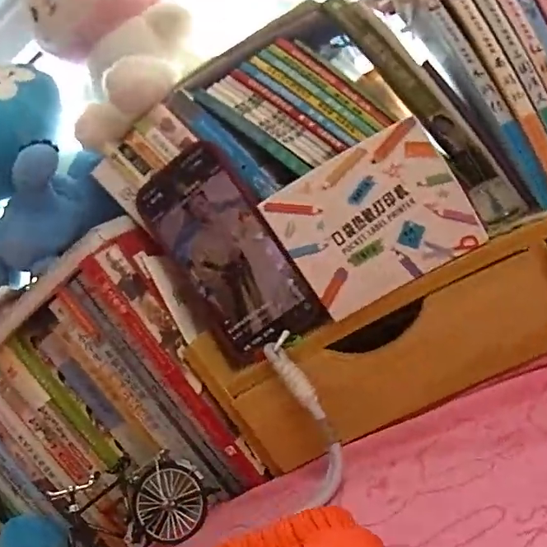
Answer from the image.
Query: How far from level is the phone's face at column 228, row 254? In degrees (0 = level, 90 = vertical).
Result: 74°
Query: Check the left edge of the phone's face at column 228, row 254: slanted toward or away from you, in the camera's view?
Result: Away from me
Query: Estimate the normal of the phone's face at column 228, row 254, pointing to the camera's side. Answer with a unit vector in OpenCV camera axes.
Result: (-0.35, 0.03, -0.94)
